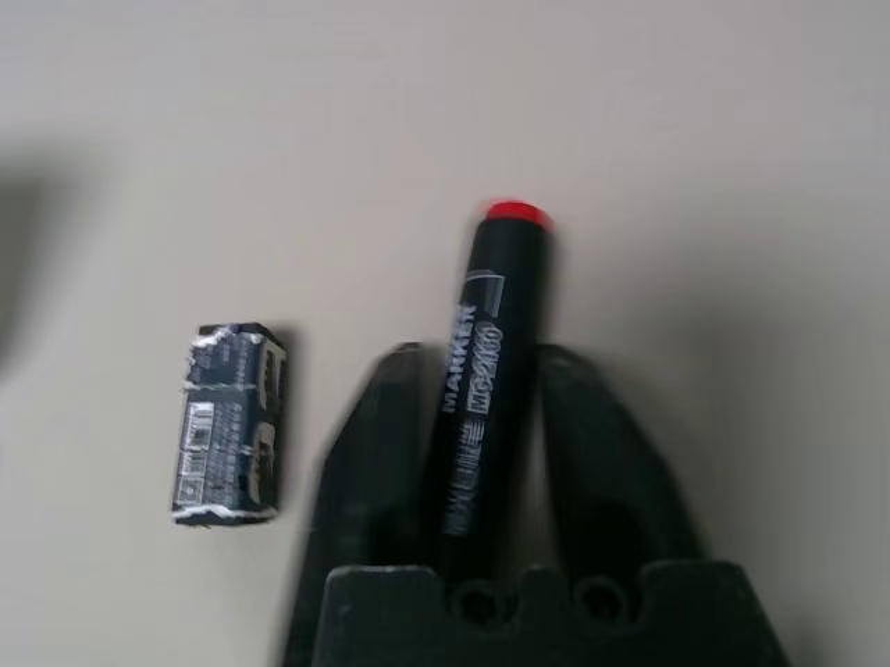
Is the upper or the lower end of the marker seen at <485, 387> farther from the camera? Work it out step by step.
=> Ends: upper <517, 201>; lower <451, 581>
Axis, lower to upper (right, down, forward): [0.19, -0.95, 0.26]
Result: Upper
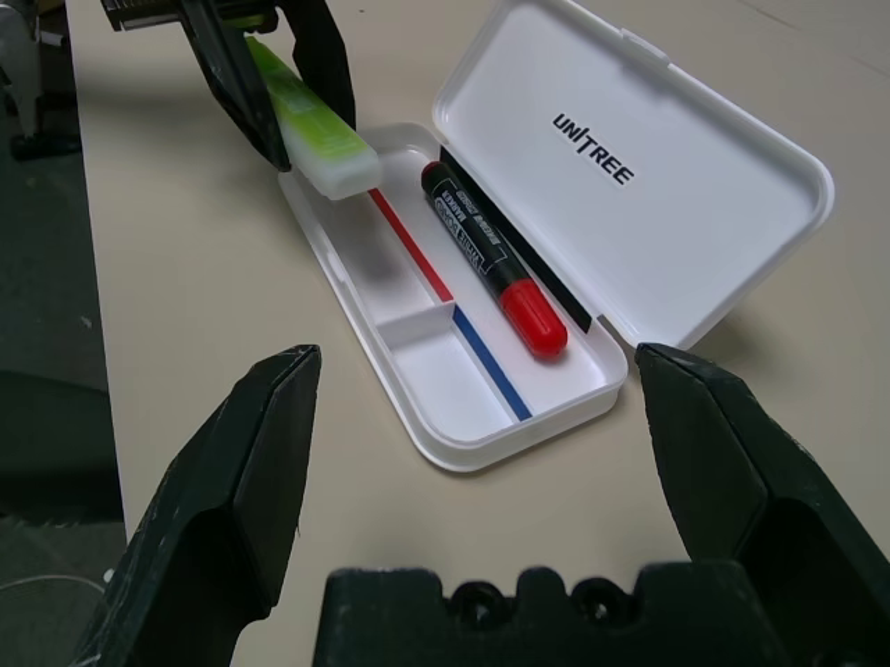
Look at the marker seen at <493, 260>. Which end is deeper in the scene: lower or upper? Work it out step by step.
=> Ends: lower <557, 354>; upper <427, 165>
Axis, upper to lower (right, down, forward): [0.40, 0.73, -0.55]
Result: Upper
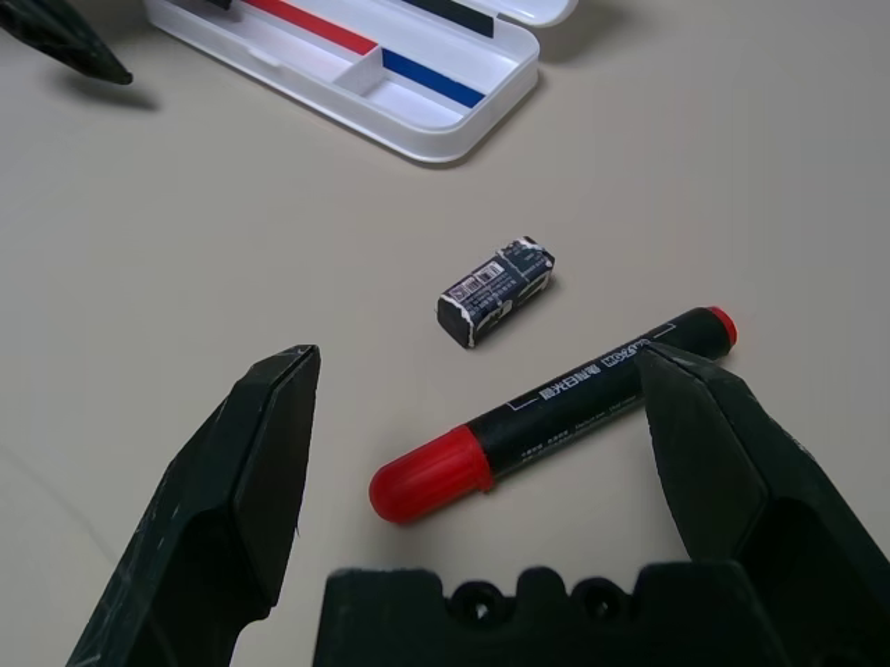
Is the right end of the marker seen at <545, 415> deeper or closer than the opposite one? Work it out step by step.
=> Ends: right <724, 310>; left <376, 513>
Axis, left to right (right, down, forward): [0.86, -0.45, 0.23]
Result: Deeper
